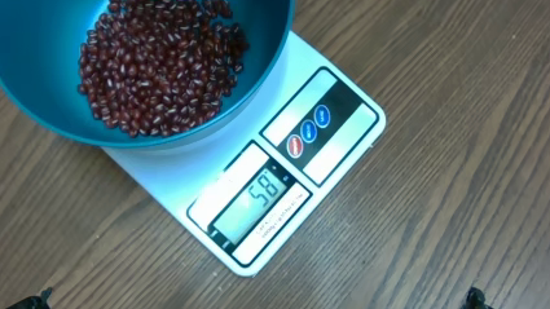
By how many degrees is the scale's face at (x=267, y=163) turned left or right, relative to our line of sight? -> right by 4 degrees
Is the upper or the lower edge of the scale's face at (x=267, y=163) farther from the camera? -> the upper edge
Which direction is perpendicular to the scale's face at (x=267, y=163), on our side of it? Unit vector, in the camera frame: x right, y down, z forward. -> [0.08, -0.17, -0.98]
